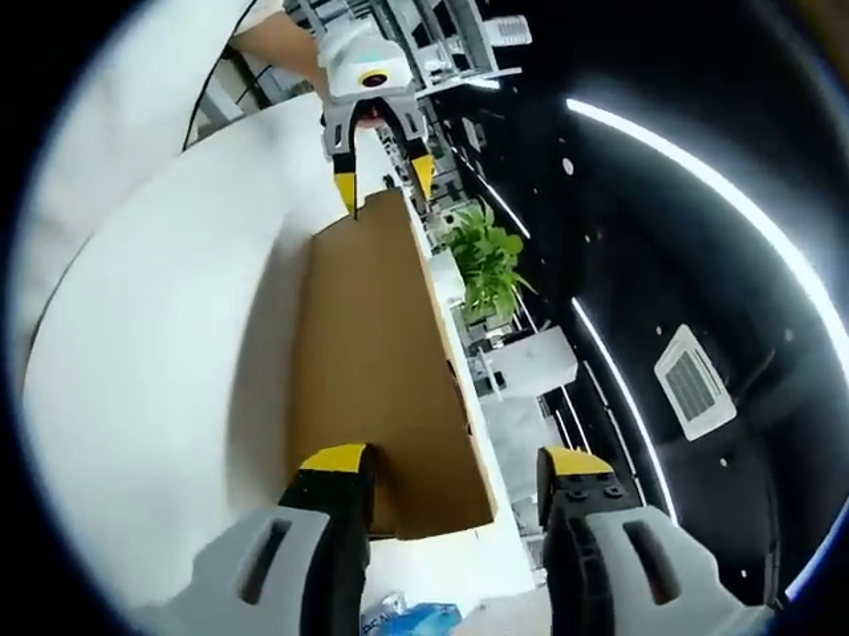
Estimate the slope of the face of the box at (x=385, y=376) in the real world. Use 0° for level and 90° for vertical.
86°.
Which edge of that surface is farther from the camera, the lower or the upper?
Upper.
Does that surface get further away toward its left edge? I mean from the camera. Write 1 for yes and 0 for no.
1
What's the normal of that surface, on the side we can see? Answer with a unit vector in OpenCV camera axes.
[-0.43, -0.52, -0.74]
